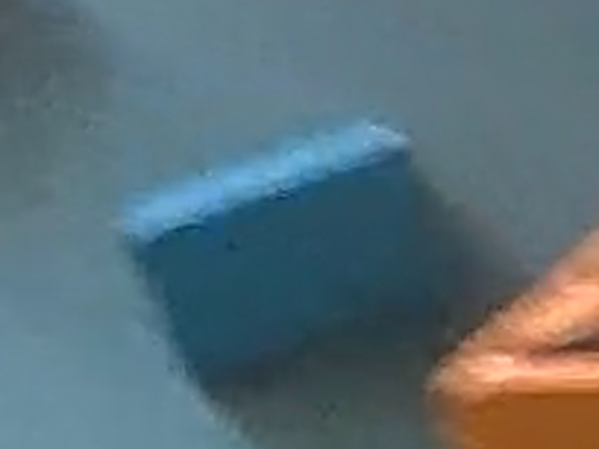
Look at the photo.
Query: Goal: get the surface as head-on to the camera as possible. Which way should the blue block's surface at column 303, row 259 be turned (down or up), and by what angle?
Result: turn it 48 degrees up
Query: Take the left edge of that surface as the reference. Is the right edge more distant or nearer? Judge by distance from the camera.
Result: more distant
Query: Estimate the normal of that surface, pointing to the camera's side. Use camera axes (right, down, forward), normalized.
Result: x=0.26, y=0.70, z=-0.66
